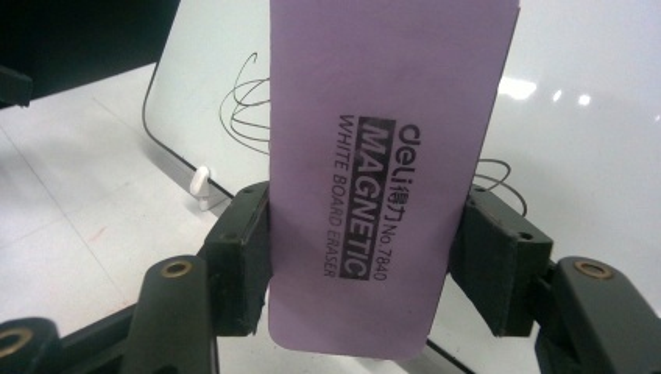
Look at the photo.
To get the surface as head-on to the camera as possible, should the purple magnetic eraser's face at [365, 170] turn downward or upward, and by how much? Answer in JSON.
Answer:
{"turn": "up", "degrees": 16}
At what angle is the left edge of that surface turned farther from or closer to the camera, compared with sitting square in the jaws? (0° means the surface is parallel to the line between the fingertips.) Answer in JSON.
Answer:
{"direction": "farther", "degrees": 1}
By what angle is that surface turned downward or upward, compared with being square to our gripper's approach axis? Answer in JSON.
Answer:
{"direction": "down", "degrees": 1}
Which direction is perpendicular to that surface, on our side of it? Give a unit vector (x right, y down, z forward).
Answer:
[0.00, 0.32, -0.95]
